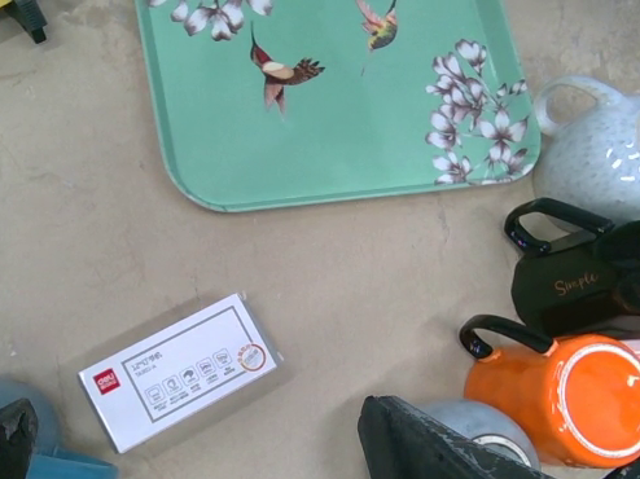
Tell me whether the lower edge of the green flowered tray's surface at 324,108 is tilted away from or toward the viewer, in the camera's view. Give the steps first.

Normal (right, down, forward): x=0.32, y=-0.31, z=-0.90
Result: toward the viewer

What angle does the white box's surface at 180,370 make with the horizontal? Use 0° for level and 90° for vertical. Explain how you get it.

Normal (right, down, forward): x=0.32, y=-0.30, z=-0.90
Up: x=0.32, y=-0.31, z=-0.90
Result: 0 degrees

